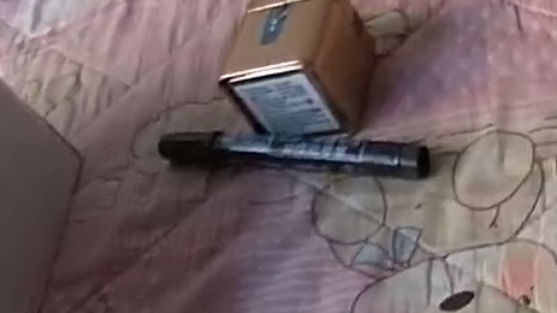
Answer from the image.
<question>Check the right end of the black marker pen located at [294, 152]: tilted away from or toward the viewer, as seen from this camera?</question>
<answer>toward the viewer</answer>
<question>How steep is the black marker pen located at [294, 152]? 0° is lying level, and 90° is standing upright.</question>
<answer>0 deg</answer>
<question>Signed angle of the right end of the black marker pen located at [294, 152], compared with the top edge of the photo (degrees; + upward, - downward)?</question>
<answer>-3</answer>
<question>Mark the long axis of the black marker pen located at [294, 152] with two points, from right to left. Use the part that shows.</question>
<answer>[430, 161] and [158, 147]</answer>
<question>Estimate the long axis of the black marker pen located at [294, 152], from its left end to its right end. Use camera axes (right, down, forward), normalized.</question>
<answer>[0.81, 0.04, -0.58]</answer>
